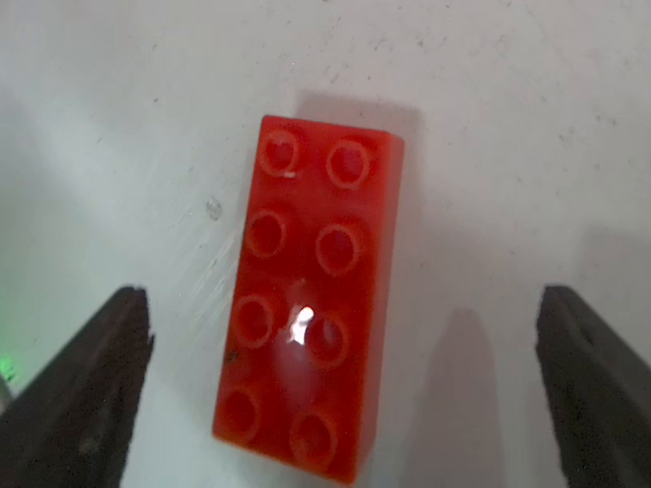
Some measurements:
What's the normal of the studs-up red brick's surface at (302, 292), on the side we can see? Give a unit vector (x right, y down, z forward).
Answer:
x=-0.31, y=0.05, z=-0.95
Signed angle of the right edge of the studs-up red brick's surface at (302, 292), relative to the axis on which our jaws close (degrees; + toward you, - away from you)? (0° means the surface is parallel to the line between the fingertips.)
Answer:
17
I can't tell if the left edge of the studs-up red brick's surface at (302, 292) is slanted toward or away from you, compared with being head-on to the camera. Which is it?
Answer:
Away.
